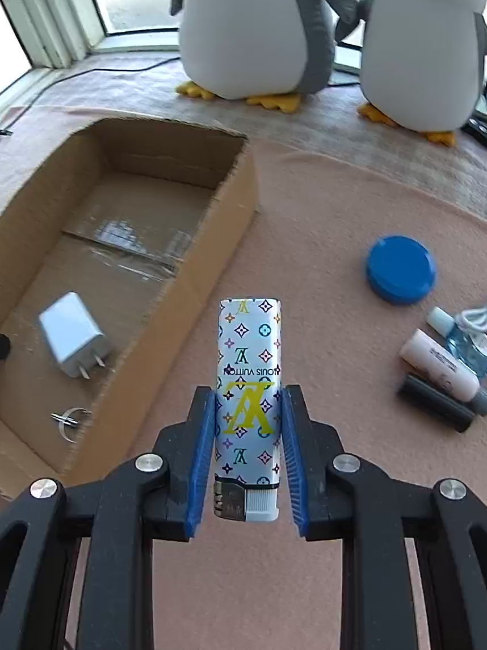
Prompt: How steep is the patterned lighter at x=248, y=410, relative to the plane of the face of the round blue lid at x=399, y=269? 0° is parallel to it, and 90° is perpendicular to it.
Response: 2 deg.

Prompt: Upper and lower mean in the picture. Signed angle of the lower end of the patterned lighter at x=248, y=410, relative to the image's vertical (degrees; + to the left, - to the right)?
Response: 0

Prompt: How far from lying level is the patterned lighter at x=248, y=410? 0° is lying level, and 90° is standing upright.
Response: 4 deg.

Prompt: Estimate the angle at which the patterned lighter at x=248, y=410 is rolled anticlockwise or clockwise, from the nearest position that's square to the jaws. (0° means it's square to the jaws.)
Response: 0 deg.

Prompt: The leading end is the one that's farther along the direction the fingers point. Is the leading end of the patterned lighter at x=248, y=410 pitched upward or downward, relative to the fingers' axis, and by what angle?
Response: Up by 53 deg.

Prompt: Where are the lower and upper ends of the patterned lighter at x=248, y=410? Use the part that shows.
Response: x=248, y=521 and x=248, y=298

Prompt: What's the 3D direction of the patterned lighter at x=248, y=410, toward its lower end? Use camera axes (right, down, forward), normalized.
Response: (-0.01, 0.95, -0.32)

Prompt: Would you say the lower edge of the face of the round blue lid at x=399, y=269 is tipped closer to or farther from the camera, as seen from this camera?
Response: Closer.

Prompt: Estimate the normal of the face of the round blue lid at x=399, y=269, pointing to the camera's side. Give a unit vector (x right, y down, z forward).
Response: (-0.12, -0.35, -0.93)

